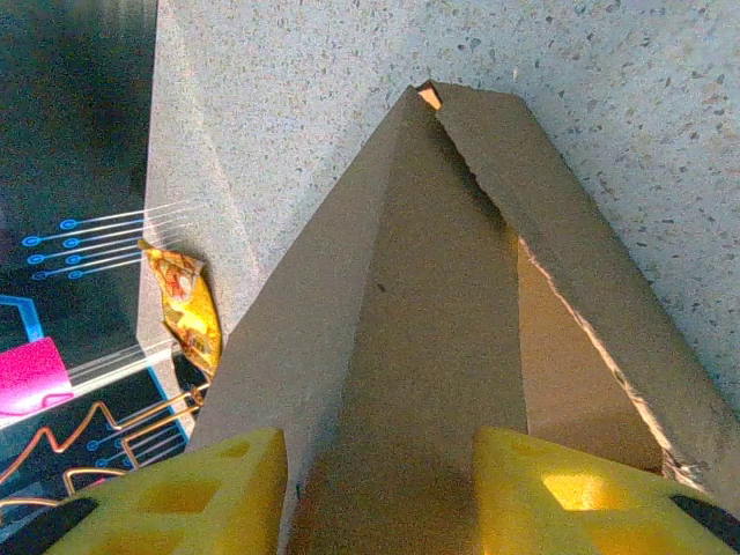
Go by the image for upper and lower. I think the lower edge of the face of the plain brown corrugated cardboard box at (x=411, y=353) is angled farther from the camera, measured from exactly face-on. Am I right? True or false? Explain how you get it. Normal (right, down, forward): x=0.51, y=-0.45, z=-0.73
Result: False
